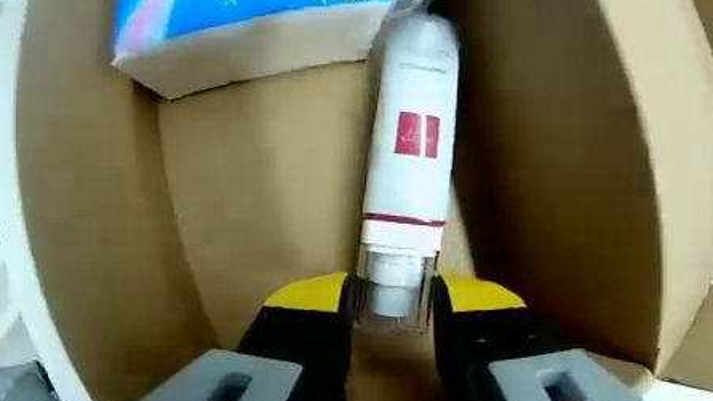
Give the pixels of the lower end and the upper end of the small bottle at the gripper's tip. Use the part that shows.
(387, 331) and (427, 13)
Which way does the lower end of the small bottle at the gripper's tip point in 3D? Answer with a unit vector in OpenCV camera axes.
(-0.14, 0.99, 0.05)
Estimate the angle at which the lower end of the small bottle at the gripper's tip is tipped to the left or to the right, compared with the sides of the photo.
to the left by 7 degrees
